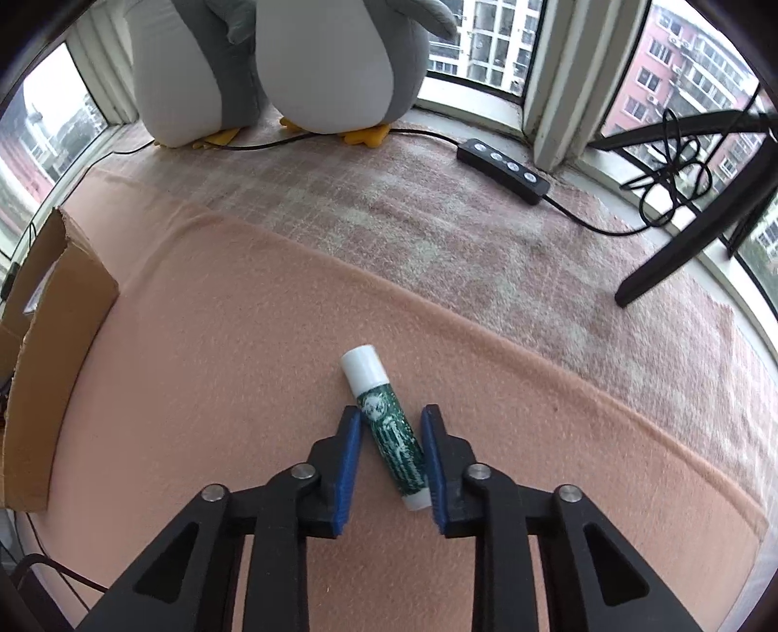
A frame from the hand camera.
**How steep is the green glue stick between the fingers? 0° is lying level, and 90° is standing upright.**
0 degrees

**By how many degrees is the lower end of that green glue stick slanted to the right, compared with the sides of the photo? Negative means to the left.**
24

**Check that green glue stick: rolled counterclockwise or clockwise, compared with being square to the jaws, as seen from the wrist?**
CCW

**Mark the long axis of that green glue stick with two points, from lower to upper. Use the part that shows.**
(425, 507) and (355, 348)

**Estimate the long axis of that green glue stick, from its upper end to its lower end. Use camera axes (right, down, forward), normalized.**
x=0.39, y=0.84, z=-0.38

